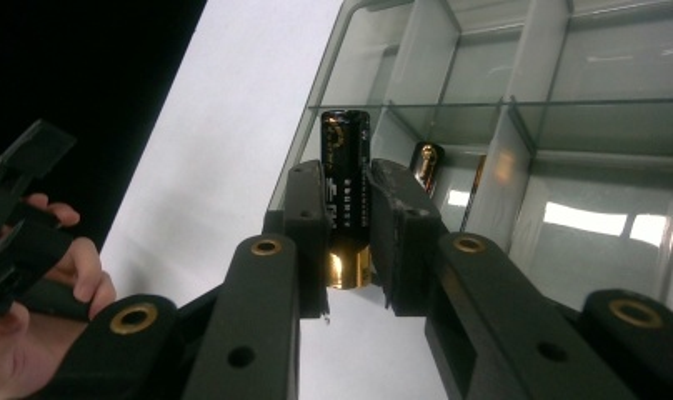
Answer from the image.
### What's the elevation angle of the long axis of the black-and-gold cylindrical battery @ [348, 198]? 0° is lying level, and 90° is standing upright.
23 degrees

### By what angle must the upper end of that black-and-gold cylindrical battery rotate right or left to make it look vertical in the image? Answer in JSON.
{"turn": "right", "degrees": 4}

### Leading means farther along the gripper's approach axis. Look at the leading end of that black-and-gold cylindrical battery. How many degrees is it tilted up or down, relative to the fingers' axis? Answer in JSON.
{"direction": "up", "degrees": 75}

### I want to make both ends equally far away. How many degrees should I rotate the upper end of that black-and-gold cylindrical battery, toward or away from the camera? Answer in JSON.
{"turn": "away", "degrees": 4}

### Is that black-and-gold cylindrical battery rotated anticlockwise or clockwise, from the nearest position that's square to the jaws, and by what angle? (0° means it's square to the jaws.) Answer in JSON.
{"direction": "anticlockwise", "degrees": 4}

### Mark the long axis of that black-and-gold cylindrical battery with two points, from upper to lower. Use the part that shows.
[343, 110] and [353, 287]

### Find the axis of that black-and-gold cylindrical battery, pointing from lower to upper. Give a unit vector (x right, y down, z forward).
(-0.06, -1.00, -0.06)

